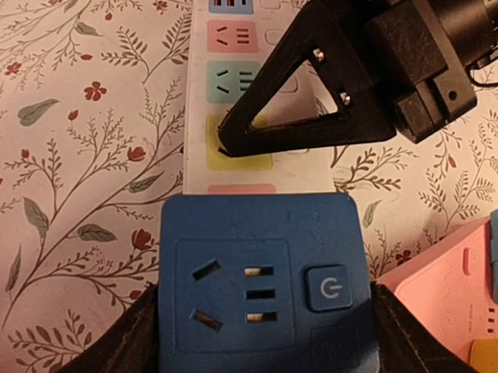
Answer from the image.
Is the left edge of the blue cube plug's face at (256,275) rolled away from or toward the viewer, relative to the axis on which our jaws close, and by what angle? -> 9° toward the viewer
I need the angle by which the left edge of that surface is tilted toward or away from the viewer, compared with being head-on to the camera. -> 7° toward the viewer
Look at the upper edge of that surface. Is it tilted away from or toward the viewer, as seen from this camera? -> away from the viewer
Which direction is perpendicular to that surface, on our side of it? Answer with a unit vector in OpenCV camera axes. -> x=0.10, y=-0.44, z=-0.89
